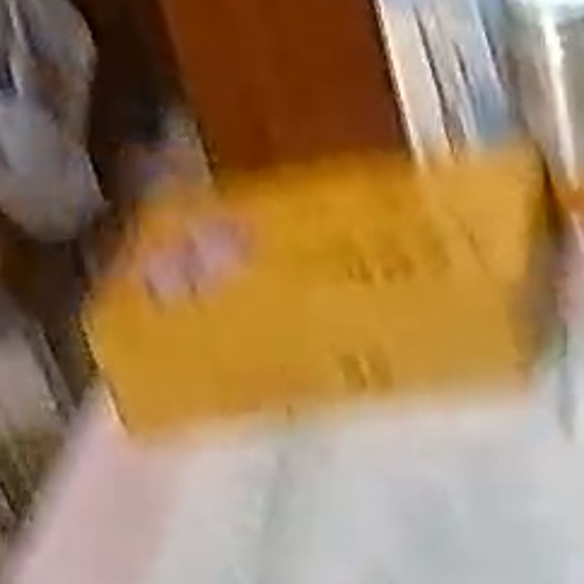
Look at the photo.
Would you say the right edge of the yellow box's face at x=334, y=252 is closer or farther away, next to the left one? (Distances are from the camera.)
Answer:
closer
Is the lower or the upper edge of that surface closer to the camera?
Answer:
the lower edge
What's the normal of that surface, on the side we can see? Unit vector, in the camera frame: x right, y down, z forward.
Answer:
[-0.28, -0.78, -0.56]
